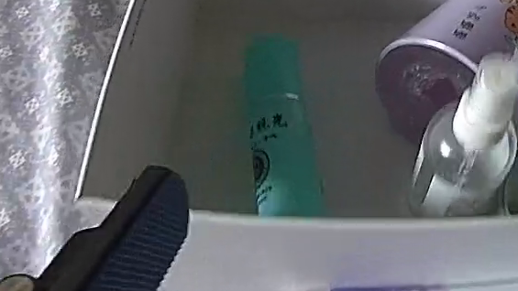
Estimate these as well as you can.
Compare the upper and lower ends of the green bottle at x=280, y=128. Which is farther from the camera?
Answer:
upper
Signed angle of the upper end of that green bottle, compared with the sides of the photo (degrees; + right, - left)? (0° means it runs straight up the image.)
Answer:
-7
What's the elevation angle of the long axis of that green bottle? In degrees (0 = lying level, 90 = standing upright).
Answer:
2°
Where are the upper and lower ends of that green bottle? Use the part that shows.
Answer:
x=269, y=35 and x=293, y=220
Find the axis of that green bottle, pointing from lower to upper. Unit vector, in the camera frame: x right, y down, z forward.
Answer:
x=-0.08, y=-0.84, z=0.54
